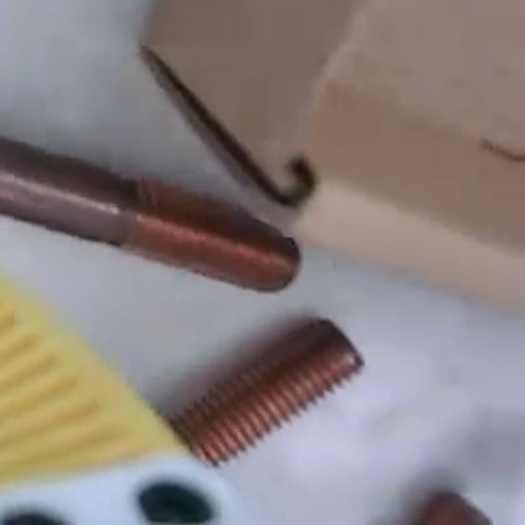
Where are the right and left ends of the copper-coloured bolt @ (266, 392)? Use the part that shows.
(343, 333) and (190, 450)
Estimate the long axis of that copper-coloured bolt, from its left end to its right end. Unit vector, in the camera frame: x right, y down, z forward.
(0.76, -0.65, 0.02)
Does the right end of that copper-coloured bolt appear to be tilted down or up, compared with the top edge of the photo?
Up
